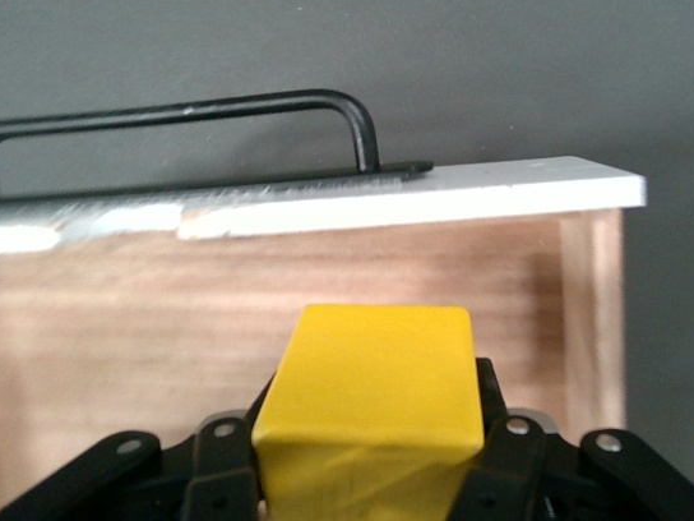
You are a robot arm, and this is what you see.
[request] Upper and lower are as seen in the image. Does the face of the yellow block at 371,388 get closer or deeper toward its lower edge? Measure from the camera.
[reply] Closer
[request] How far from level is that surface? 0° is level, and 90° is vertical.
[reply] 79 degrees
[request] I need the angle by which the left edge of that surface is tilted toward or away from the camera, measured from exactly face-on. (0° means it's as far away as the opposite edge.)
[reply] Away from the camera by 2 degrees
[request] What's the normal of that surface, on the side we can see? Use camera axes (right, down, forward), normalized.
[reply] x=-0.04, y=-0.88, z=-0.47
